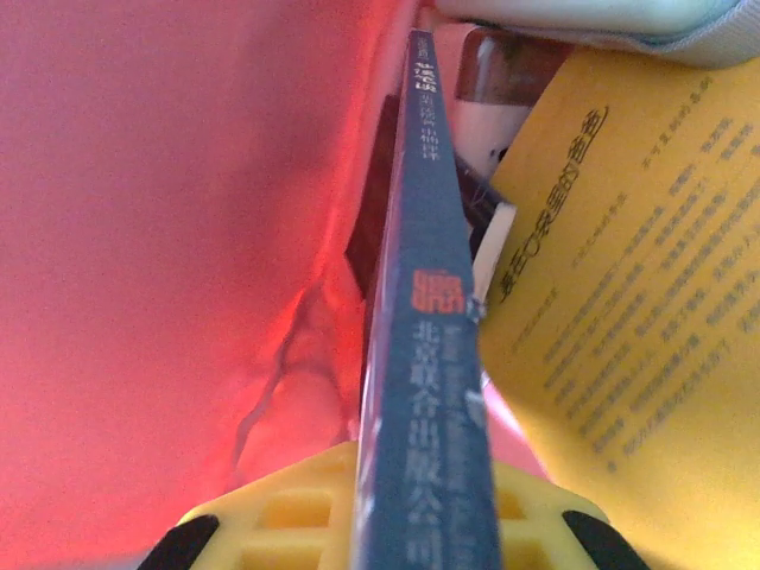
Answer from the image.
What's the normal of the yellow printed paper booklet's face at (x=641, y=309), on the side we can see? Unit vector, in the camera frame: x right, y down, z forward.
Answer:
x=-0.90, y=-0.16, z=-0.40
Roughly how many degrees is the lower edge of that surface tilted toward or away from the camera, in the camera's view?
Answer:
Toward the camera by 9 degrees.
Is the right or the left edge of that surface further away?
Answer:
The left edge.
